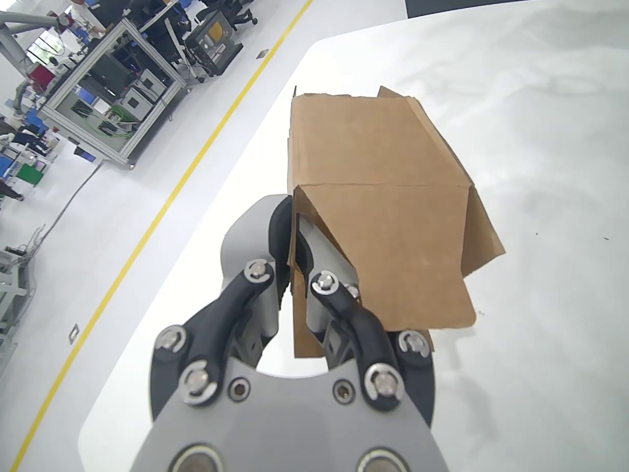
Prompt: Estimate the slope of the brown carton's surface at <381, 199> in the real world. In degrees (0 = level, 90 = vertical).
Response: 28 degrees

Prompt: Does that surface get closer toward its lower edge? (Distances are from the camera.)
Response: yep

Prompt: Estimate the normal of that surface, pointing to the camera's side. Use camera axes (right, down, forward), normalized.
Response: x=0.06, y=-0.47, z=-0.88

